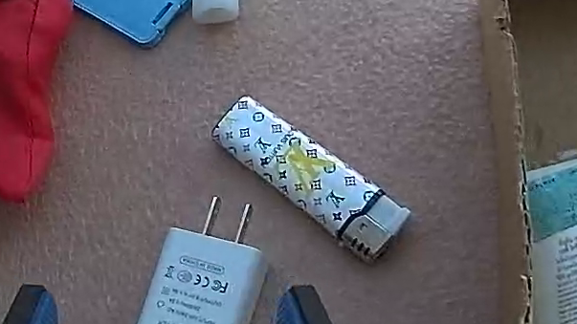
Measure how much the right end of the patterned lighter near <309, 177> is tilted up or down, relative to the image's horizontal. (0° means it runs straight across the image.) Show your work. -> Ends: right <395, 240>; left <222, 114>
Result: down by 36 deg
